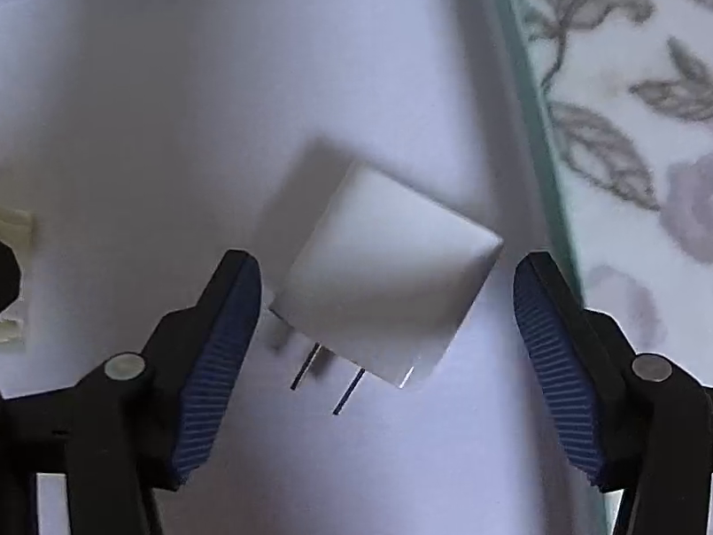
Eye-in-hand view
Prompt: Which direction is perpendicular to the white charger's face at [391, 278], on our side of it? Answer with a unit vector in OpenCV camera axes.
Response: x=-0.07, y=-0.11, z=-0.99

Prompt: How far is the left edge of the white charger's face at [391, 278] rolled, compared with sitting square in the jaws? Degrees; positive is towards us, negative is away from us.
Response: -2

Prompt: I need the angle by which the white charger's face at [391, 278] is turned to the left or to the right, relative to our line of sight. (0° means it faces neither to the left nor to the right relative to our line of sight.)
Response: To the left by 1 degree

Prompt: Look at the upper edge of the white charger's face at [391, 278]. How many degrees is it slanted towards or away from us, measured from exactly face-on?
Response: Away from us by 5 degrees

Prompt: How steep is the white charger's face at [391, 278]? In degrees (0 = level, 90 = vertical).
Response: 4 degrees

